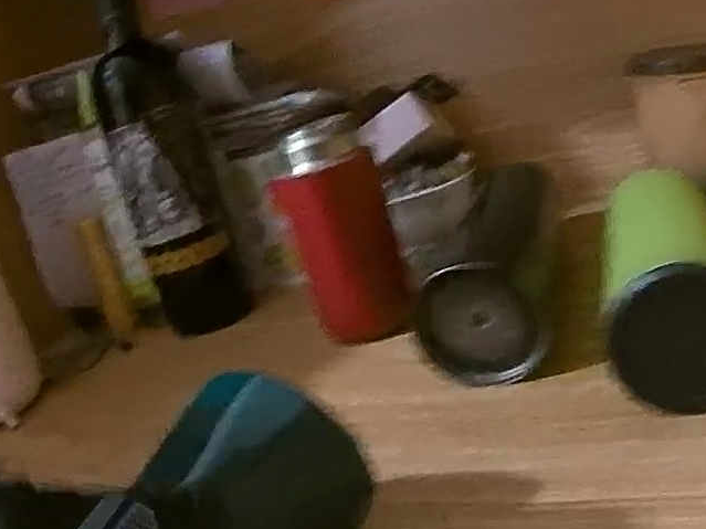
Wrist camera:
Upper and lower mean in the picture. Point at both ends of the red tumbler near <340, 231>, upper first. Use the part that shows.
<306, 121> and <376, 341>
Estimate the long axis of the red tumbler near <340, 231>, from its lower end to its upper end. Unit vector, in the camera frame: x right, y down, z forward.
(-0.30, -0.92, -0.26)
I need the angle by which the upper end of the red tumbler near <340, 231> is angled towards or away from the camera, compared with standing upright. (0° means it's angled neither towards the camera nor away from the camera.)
2 deg away from the camera.
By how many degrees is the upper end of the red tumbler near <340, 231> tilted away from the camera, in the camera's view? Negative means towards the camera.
-13
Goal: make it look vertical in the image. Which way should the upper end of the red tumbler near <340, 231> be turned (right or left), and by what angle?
Turn it 18 deg right.
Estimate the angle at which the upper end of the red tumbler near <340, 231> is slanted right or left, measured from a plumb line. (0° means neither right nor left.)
1 deg left.
